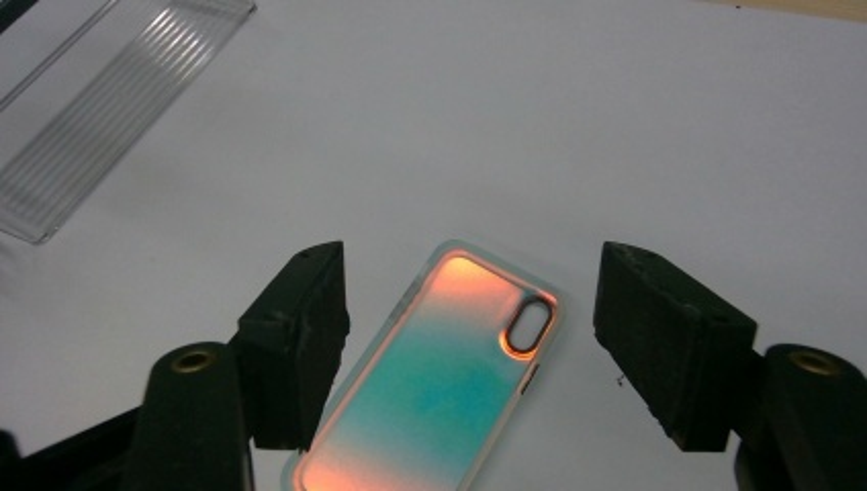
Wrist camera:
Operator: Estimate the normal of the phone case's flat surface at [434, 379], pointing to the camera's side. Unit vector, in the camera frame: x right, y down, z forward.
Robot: x=-0.19, y=-0.43, z=-0.88
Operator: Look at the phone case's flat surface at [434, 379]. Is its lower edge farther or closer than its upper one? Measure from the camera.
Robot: closer
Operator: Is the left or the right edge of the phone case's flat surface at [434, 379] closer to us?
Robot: the right edge
